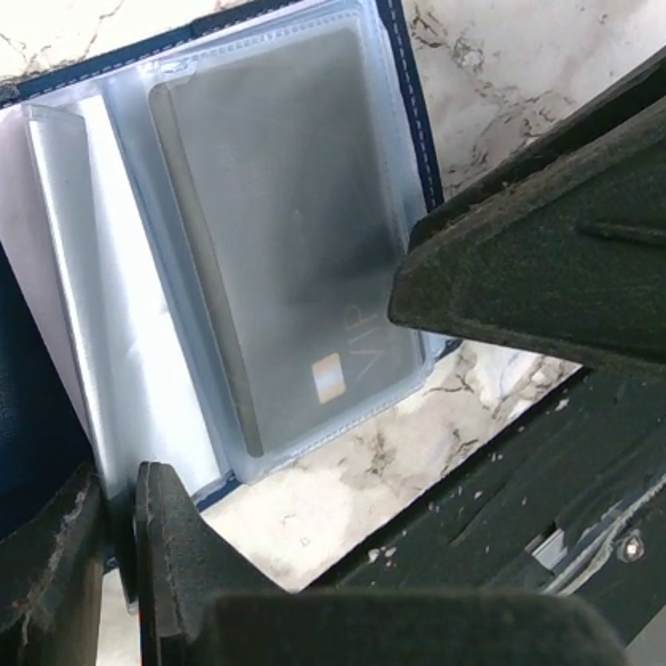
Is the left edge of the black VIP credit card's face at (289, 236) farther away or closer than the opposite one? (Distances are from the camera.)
Closer
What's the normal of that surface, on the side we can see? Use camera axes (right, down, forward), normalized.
x=0.64, y=0.11, z=-0.76
